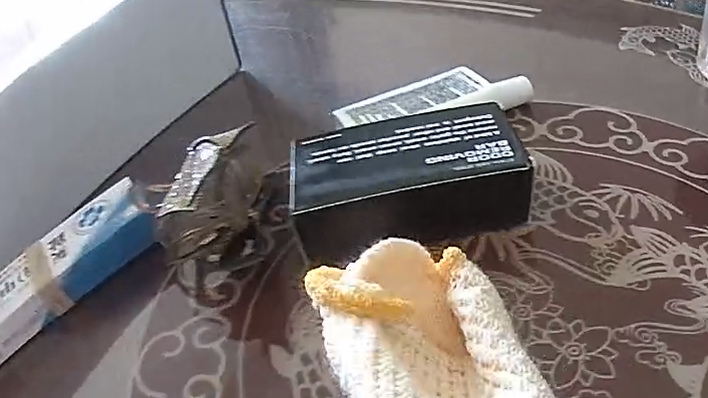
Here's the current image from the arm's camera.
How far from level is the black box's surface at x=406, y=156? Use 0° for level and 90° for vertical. 1°
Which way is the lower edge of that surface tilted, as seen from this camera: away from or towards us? towards
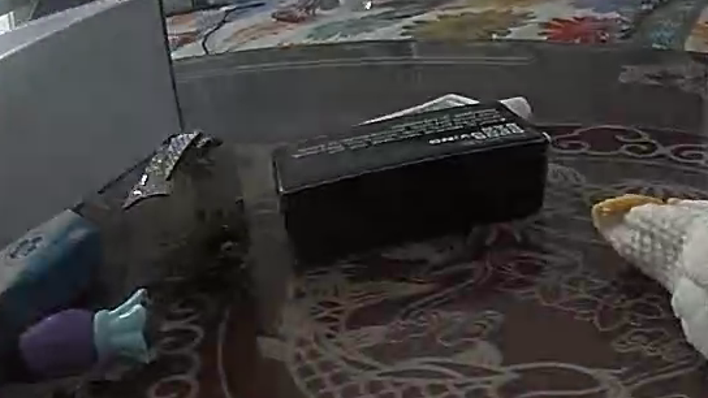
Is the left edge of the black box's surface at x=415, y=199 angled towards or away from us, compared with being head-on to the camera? towards
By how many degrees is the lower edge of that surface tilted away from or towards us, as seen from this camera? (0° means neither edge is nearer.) 23° away
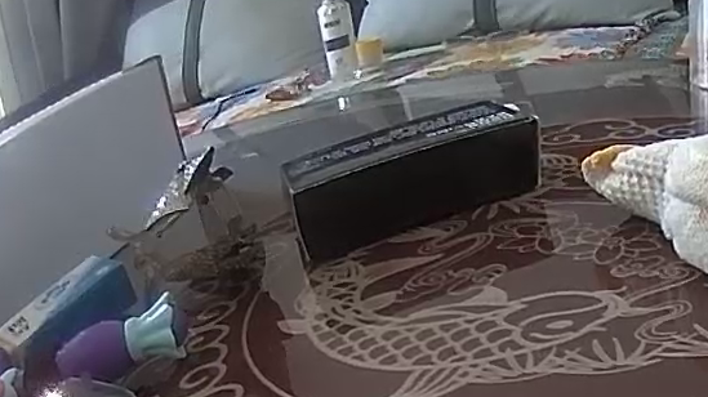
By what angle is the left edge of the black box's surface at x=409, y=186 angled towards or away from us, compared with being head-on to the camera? 15° towards
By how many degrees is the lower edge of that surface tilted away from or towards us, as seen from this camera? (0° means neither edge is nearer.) 14° away
